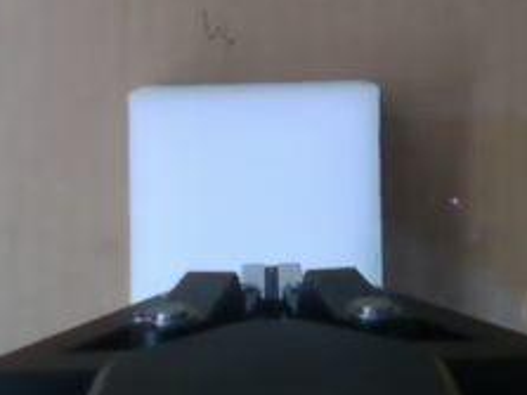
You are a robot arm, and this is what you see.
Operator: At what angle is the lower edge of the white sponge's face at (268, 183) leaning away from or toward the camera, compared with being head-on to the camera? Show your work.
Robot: Normal (right, down, forward): (-0.10, 0.11, -0.99)
Result: away from the camera by 5 deg
